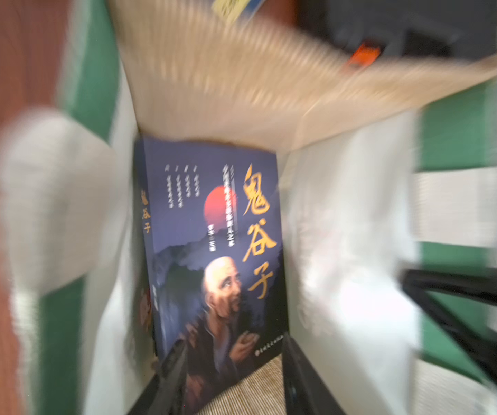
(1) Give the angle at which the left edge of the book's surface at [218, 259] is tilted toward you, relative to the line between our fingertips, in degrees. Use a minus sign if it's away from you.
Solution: 40
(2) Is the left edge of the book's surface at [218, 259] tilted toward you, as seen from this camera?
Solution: Yes
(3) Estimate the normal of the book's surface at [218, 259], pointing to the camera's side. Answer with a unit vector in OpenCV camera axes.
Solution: x=0.68, y=-0.03, z=-0.73
